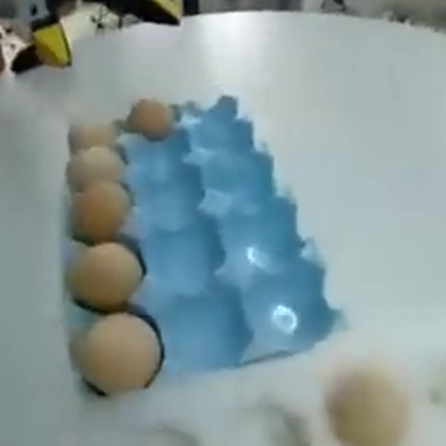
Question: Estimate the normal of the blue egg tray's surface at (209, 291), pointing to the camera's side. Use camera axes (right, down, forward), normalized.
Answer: [-0.07, -0.59, -0.80]

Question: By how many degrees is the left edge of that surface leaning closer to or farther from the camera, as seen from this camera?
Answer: 7° farther from the camera

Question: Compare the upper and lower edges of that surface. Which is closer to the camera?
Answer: The lower edge

